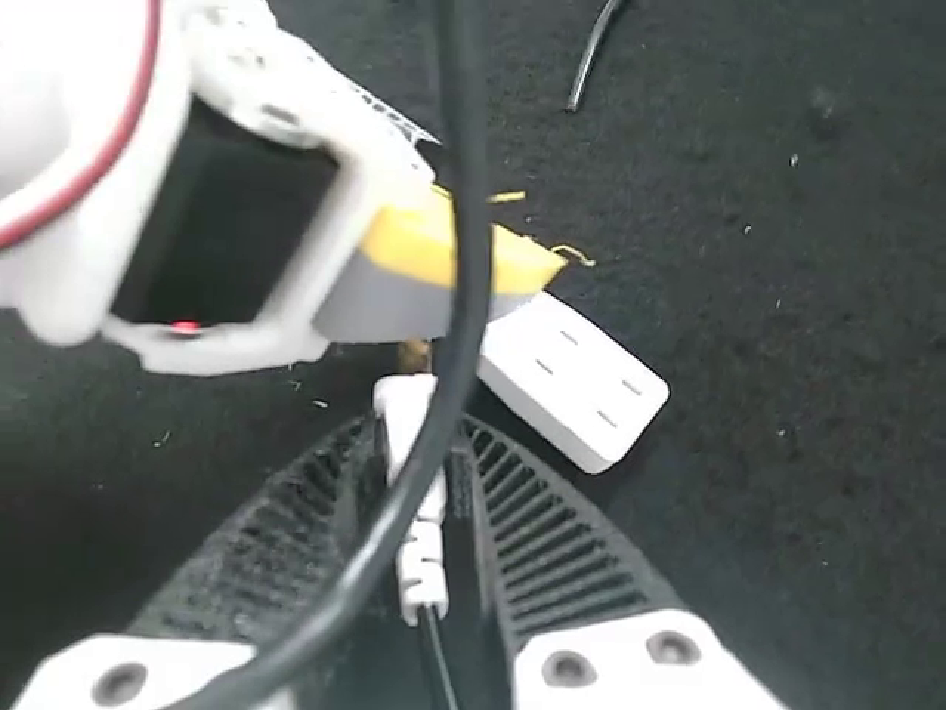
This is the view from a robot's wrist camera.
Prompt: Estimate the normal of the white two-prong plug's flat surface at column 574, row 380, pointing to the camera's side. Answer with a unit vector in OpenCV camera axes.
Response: (0.10, -0.37, -0.92)

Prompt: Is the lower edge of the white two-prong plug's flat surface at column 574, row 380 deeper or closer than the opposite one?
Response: closer

